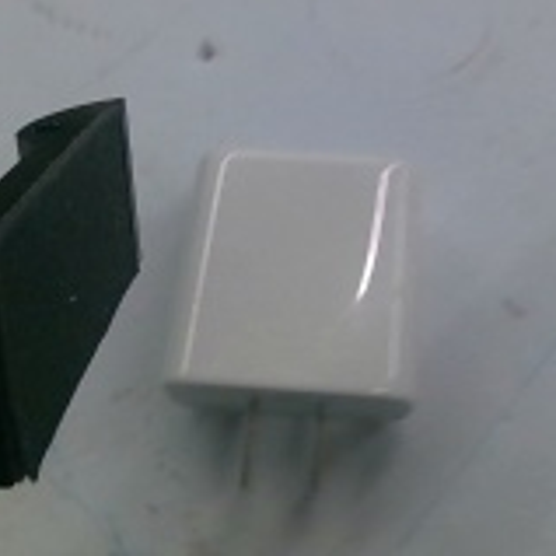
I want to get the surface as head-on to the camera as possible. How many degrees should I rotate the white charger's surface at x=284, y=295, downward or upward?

turn it 18° down

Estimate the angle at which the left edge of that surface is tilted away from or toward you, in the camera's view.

2° away

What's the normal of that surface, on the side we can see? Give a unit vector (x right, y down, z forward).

[-0.04, -0.34, -0.94]

